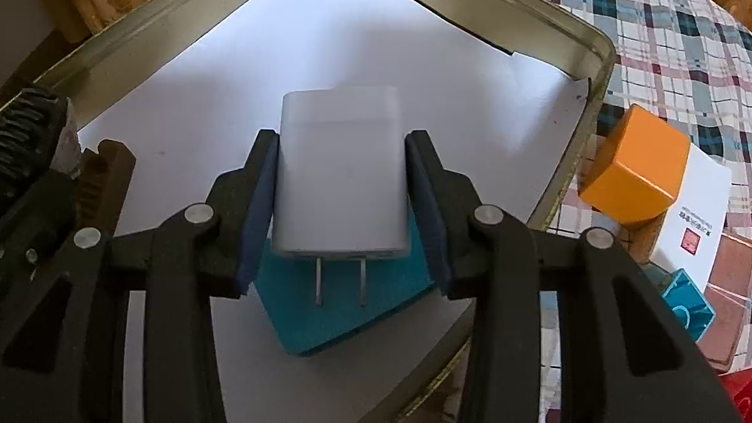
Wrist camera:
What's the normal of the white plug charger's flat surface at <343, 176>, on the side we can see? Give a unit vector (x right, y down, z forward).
[-0.03, -0.16, -0.99]
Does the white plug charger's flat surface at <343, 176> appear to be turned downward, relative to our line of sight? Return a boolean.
false
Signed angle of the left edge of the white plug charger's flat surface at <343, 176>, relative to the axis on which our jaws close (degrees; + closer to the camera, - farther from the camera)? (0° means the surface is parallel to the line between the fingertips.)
-7
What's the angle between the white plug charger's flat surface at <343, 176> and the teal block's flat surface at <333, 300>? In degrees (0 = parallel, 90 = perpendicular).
11°
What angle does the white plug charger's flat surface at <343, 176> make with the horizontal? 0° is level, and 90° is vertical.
11°
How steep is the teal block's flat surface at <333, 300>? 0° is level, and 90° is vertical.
3°
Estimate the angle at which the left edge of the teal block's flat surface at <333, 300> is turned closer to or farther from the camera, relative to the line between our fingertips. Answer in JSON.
{"direction": "farther", "degrees": 4}
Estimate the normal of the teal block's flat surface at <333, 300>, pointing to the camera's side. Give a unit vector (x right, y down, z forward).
[0.01, -0.34, -0.94]
